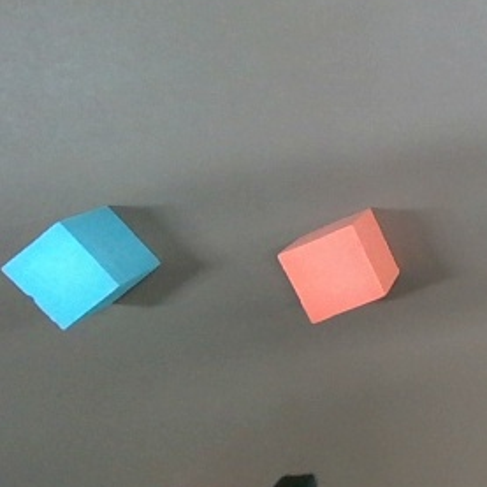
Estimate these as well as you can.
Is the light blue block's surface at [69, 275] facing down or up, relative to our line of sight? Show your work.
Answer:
Normal (right, down, forward): x=-0.36, y=0.26, z=-0.90
Result: Down
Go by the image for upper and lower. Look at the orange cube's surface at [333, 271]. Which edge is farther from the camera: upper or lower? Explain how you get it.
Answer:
Normal (right, down, forward): x=-0.38, y=0.25, z=-0.89
Result: Lower
